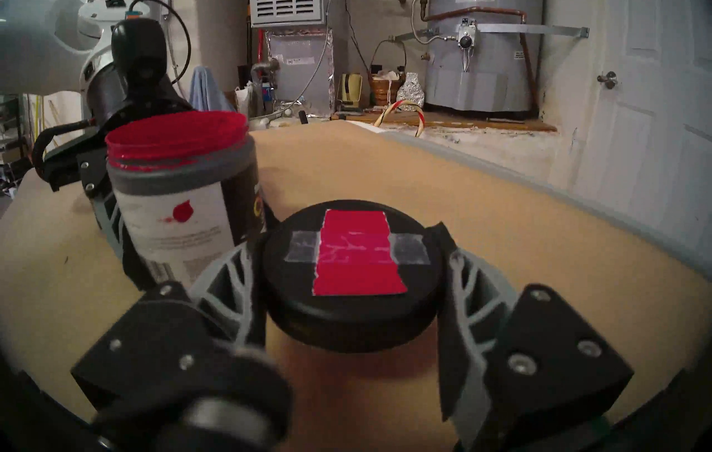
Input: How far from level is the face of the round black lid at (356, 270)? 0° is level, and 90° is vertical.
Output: 4 degrees
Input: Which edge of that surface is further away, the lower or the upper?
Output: upper
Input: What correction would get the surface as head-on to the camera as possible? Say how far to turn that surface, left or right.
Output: turn it 3 degrees left
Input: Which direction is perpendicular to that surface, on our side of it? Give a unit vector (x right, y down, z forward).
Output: [0.04, -0.77, -0.64]
